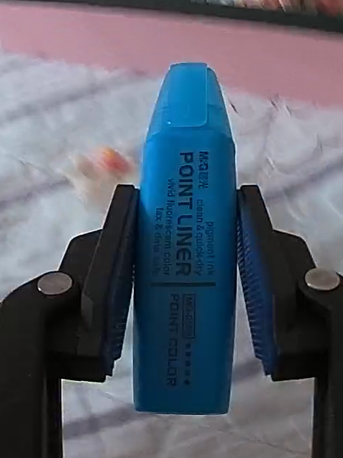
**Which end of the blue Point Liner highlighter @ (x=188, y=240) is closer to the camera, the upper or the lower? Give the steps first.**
Ends: upper (x=197, y=63); lower (x=177, y=414)
Axis, lower to upper (right, down, forward): (0.07, -0.94, 0.34)
Result: Lower.

